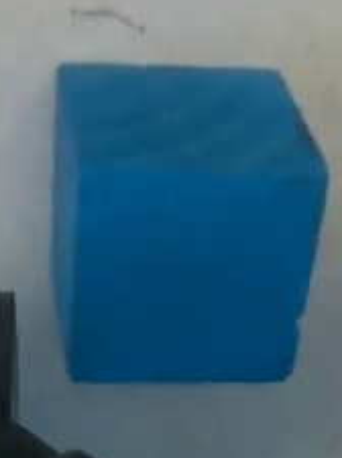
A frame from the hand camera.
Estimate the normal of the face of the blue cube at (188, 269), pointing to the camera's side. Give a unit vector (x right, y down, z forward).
[0.14, 0.48, -0.87]
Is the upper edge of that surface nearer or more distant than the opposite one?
Nearer.
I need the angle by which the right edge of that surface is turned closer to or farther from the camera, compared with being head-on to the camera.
10° farther.
